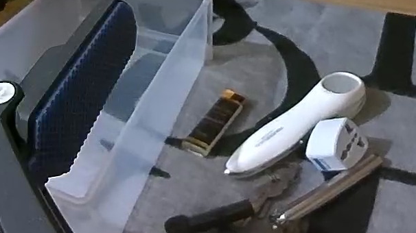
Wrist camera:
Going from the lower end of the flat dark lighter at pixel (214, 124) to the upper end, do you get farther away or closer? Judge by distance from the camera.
farther away
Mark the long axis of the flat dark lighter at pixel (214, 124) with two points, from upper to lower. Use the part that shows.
(240, 93) and (189, 154)
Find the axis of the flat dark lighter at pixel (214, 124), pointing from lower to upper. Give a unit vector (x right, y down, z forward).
(0.53, -0.63, 0.57)
